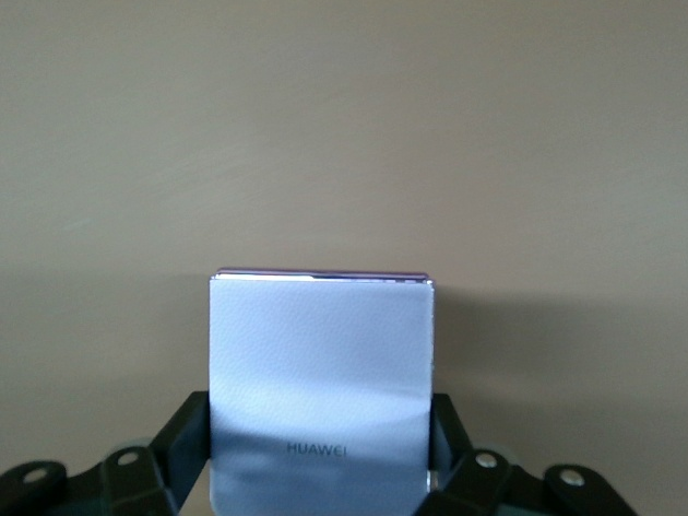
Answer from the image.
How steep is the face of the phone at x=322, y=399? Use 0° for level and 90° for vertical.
3 degrees

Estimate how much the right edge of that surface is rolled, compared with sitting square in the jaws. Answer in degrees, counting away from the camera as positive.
-4

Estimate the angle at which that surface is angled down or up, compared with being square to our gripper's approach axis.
6 degrees up

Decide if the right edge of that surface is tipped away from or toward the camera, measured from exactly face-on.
Toward

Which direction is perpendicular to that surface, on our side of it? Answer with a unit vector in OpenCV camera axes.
[-0.09, 0.02, -1.00]

